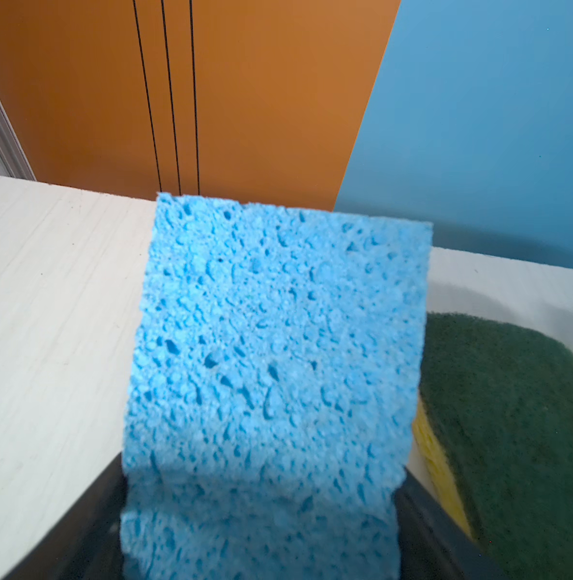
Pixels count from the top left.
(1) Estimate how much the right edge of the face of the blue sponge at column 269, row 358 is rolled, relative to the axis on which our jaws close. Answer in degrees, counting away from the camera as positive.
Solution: 0
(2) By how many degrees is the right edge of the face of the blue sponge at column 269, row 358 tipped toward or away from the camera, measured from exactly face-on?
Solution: Away by 2 degrees
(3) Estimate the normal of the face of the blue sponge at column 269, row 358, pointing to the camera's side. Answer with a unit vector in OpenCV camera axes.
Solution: (0.08, -0.12, -0.99)
